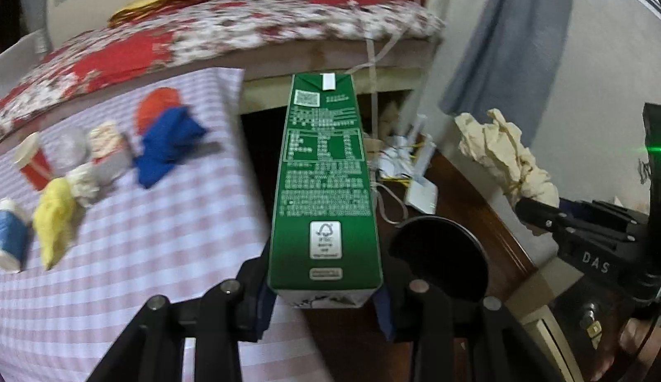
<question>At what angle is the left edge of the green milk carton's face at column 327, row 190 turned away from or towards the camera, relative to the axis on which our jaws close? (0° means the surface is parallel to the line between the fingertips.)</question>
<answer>0°</answer>
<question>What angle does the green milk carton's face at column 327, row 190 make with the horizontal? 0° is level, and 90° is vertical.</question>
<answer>4°</answer>
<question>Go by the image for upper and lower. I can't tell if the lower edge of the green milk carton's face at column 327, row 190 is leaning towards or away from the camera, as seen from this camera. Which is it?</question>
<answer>towards the camera</answer>
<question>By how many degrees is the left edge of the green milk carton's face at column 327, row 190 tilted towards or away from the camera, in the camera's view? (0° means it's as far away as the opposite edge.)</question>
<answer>towards the camera by 2°</answer>
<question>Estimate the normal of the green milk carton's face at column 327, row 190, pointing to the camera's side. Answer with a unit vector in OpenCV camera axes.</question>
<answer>(0.04, -0.58, -0.81)</answer>
